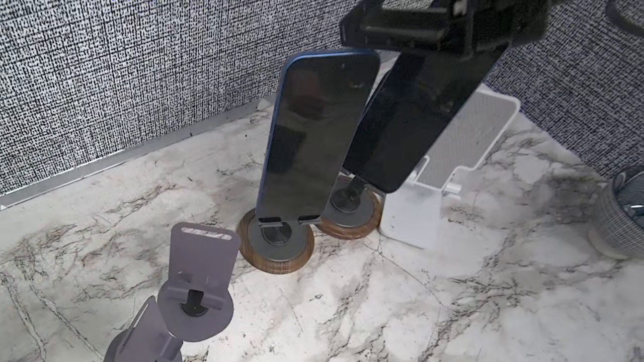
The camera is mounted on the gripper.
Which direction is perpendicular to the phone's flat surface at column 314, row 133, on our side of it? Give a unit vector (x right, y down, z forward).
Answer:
(0.29, 0.64, -0.71)
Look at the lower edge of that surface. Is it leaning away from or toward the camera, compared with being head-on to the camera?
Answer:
away
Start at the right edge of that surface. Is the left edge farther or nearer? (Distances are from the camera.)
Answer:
nearer
